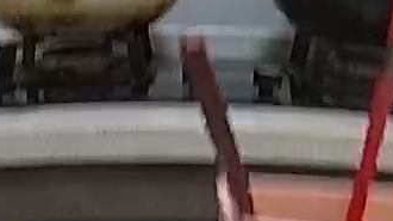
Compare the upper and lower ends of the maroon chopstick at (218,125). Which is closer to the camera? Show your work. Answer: Ends: upper (187,35); lower (249,215)
Axis, lower to upper (right, down, forward): x=-0.29, y=-0.84, z=-0.46
Result: Upper
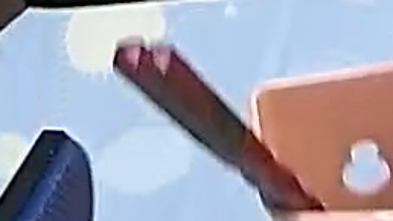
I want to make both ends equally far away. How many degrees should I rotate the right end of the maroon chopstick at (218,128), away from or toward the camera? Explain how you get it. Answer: Ends: right (312,216); left (126,37)
Axis, left to right (right, down, forward): x=0.47, y=0.45, z=0.76
Result: Turn it 52° toward the camera
